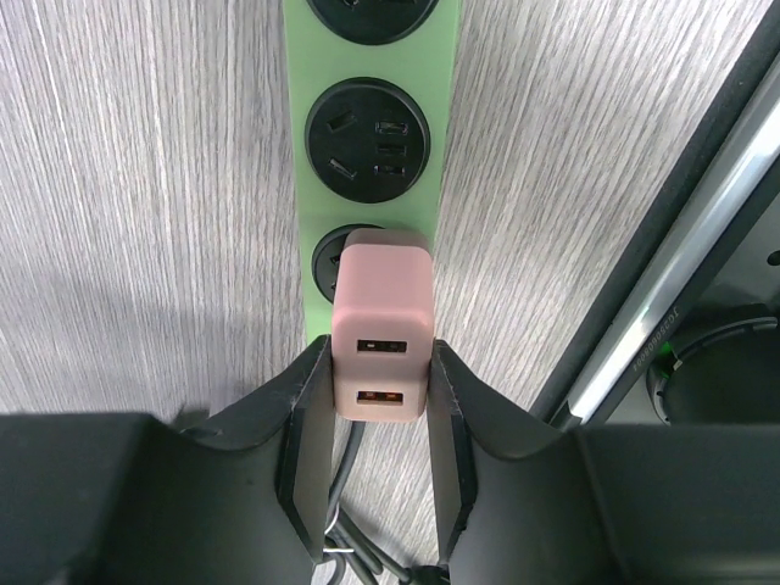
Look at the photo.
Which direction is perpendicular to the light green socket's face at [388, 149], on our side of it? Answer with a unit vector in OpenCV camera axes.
[-0.11, 0.52, -0.84]
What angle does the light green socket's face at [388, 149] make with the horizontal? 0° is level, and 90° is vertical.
5°.
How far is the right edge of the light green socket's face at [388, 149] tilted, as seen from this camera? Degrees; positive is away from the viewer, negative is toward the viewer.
-7
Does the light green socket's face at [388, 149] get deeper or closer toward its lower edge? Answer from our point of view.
Deeper.
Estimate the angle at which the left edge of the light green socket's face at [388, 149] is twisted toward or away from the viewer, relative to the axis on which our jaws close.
6° away.
